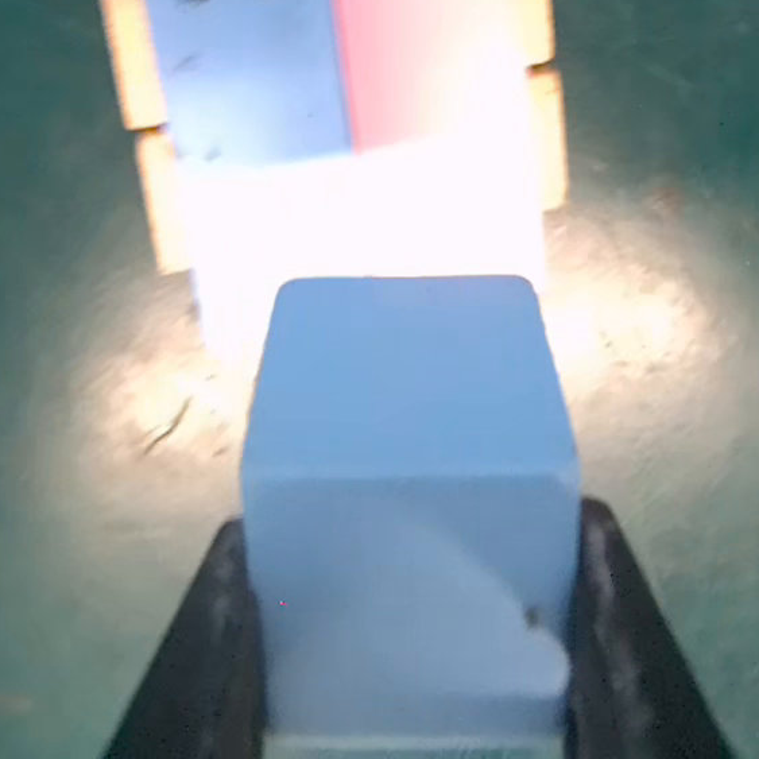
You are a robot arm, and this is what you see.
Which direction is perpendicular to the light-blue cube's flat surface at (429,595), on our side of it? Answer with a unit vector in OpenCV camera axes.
x=-0.02, y=0.55, z=-0.83

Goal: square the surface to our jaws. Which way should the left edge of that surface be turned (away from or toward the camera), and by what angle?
turn it 1 degree toward the camera

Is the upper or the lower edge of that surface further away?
lower

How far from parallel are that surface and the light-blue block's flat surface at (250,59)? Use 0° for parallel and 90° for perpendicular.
8 degrees

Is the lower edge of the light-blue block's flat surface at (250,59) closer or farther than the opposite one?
farther

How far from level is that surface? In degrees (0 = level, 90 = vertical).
2 degrees

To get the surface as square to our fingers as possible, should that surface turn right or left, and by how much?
turn it 7 degrees left

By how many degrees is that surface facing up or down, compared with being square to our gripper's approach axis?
14 degrees up

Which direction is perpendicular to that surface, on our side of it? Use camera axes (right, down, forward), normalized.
x=0.12, y=0.54, z=-0.83

